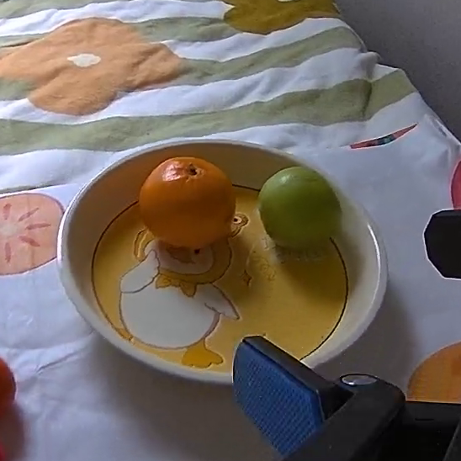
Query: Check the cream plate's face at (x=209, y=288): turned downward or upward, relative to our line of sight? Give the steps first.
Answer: Normal (right, down, forward): (0.11, -0.71, -0.69)
Result: Up
